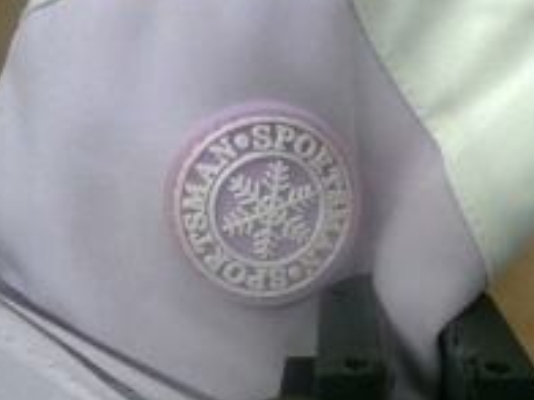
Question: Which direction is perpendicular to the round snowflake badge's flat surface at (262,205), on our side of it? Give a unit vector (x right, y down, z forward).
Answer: x=0.05, y=0.12, z=-0.99

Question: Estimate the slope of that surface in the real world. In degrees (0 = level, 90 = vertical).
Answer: 49 deg

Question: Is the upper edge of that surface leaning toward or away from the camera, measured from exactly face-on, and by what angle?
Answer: Toward the camera by 7 deg

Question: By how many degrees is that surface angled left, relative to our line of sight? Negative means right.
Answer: -2

